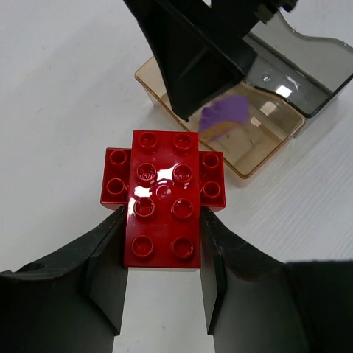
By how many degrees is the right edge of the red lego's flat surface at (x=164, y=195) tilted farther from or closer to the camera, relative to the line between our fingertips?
0°
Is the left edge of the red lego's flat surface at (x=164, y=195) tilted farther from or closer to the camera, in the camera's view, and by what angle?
farther by 2°
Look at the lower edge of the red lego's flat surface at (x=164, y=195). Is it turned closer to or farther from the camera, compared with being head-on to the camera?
closer
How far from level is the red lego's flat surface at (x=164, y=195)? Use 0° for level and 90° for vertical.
14°
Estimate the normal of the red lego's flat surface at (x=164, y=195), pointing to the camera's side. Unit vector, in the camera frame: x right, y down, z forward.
x=0.00, y=-0.42, z=-0.91
